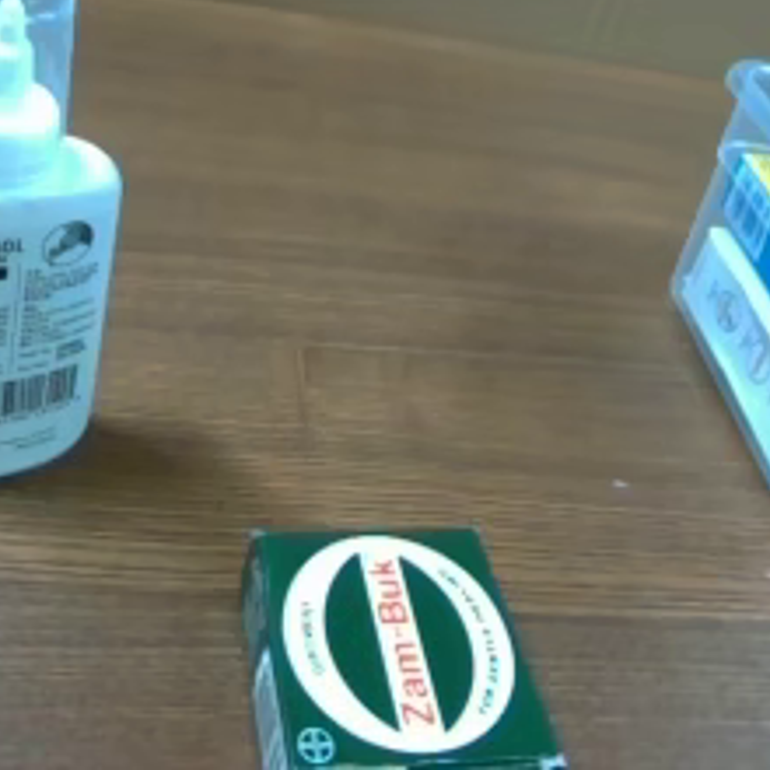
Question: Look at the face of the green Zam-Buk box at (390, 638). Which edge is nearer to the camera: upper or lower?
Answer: lower

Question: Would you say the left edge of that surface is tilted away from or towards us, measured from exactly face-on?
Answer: towards

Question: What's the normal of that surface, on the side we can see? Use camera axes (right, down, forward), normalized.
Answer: [0.24, -0.71, -0.66]

